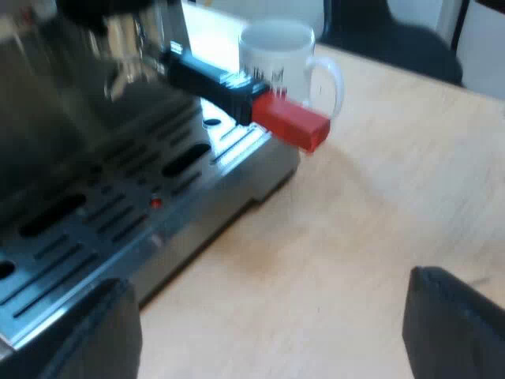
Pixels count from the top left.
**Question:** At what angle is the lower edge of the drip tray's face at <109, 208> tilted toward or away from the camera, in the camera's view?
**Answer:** Toward by 47 degrees.

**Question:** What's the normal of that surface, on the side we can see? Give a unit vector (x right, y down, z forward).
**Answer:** [0.00, -0.74, -0.67]

